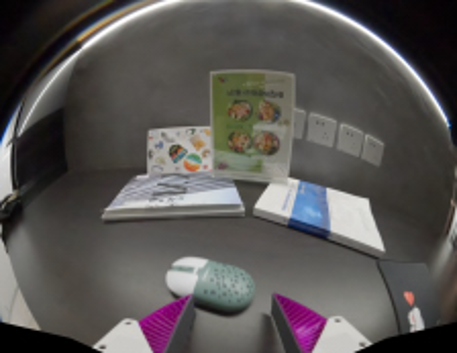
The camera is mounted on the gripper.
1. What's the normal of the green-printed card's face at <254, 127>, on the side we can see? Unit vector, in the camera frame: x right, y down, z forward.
(-0.20, 0.32, -0.93)
